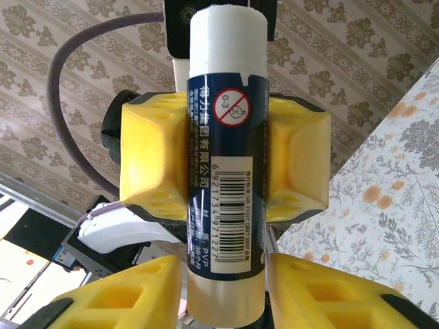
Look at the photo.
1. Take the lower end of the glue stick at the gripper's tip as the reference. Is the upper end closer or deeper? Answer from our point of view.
closer
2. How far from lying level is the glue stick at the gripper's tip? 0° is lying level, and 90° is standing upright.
31 degrees
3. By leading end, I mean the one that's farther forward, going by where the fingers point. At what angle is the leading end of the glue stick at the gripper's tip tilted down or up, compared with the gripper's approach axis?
72 degrees up
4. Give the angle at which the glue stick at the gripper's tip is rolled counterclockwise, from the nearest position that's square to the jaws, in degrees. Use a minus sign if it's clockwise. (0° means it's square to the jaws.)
-3
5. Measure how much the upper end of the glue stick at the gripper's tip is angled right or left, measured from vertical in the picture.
2 degrees right
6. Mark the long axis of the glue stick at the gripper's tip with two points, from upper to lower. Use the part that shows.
column 231, row 5 and column 222, row 327
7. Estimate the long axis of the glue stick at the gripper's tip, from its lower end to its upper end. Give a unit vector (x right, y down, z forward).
x=0.03, y=-0.99, z=-0.13
